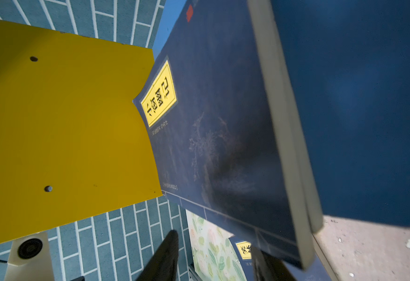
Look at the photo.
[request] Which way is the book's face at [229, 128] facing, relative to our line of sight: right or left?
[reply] Left.
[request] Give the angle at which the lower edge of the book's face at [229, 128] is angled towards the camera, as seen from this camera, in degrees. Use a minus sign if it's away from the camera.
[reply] -10
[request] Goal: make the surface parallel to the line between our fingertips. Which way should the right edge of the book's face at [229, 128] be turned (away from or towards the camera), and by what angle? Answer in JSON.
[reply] {"turn": "away", "degrees": 55}
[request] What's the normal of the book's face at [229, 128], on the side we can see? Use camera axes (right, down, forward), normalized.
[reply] [-0.84, 0.16, -0.52]
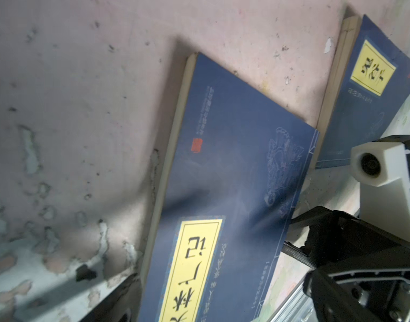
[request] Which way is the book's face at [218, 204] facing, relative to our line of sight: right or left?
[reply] Right.
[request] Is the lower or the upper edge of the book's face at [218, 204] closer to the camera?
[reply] The upper edge.
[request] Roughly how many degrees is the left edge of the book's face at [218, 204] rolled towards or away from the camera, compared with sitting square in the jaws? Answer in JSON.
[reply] {"direction": "towards", "degrees": 35}
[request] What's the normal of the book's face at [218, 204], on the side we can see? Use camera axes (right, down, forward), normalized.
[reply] [0.49, 0.22, -0.85]
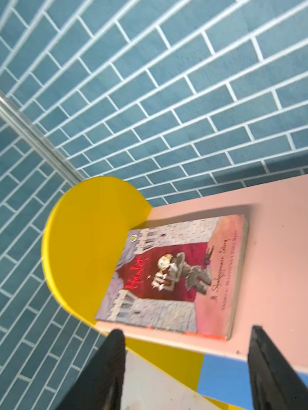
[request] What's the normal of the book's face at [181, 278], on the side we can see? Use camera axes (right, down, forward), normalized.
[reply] [-0.60, -0.60, -0.52]
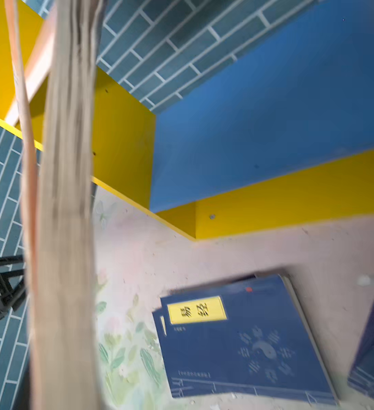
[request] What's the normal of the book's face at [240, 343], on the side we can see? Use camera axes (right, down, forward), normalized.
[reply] [-0.54, -0.31, -0.78]
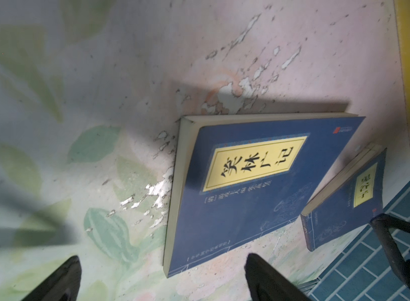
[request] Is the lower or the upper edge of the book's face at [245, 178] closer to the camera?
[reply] The upper edge.
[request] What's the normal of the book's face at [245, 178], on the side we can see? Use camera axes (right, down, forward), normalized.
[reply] [0.58, 0.43, -0.69]
